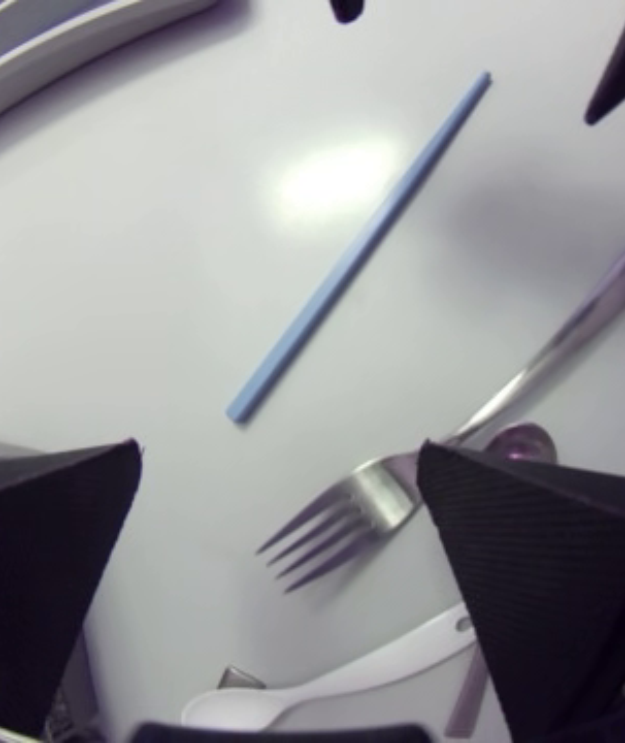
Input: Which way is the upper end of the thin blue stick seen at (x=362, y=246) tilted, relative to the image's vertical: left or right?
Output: right
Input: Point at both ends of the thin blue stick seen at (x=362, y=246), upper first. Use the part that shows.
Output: (x=489, y=74) and (x=233, y=420)
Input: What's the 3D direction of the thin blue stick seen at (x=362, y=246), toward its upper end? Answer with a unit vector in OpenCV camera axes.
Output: [0.60, -0.80, -0.07]
